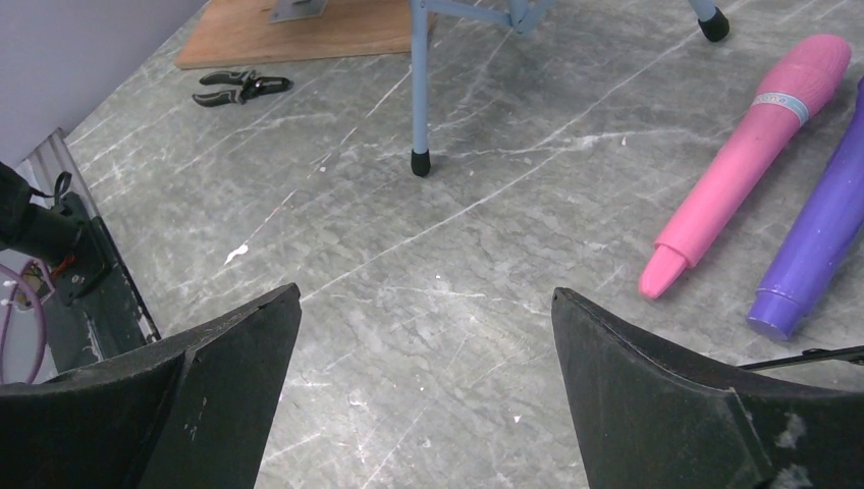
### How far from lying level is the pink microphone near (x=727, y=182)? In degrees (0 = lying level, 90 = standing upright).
4°

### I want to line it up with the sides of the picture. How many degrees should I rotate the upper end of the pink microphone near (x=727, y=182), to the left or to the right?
turn it 37° to the left

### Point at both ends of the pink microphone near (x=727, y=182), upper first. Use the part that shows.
(x=837, y=36) and (x=643, y=295)

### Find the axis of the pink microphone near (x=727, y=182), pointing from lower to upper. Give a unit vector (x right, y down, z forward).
x=0.62, y=-0.78, z=0.03

